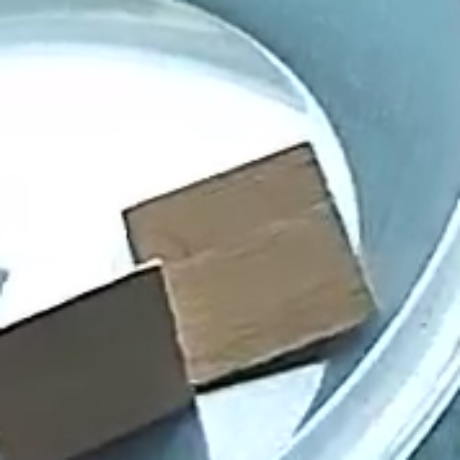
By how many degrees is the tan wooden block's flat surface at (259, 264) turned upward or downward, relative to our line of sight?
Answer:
2 deg upward.
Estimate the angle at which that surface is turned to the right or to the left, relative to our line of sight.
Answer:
4 deg to the right.
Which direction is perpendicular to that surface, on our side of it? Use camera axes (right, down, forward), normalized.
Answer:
[0.06, -0.05, -1.00]
